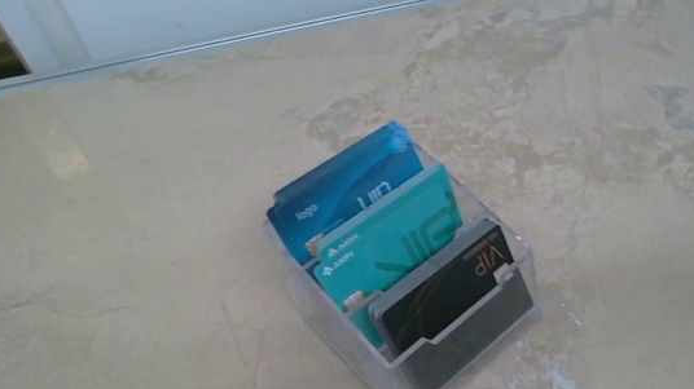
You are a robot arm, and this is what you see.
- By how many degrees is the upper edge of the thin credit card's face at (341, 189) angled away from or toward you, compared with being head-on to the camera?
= Away by 7 deg.
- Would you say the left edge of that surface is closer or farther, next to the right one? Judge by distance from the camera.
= Closer.
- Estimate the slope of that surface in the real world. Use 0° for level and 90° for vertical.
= 48 deg.
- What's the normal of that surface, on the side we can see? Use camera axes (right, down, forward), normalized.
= [0.40, -0.11, -0.91]
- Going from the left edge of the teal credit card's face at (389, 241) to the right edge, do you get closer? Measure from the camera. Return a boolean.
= False
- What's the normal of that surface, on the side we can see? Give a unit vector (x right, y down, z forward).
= [0.40, -0.10, -0.91]
